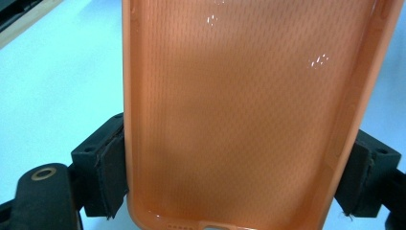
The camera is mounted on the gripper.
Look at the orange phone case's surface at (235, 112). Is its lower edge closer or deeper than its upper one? Deeper.
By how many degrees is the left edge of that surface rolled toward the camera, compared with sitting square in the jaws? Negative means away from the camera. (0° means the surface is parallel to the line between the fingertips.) -6
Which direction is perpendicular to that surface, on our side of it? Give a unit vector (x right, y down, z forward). (-0.11, 0.20, -0.97)
